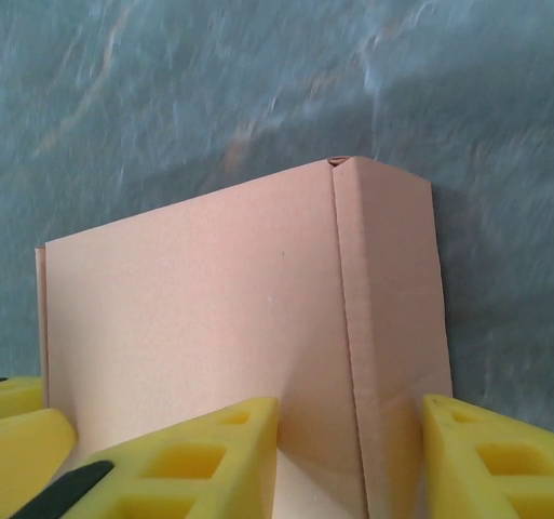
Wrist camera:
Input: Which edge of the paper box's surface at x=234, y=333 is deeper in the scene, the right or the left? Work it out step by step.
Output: Normal (right, down, forward): (-0.68, 0.00, -0.74)
Result: Left
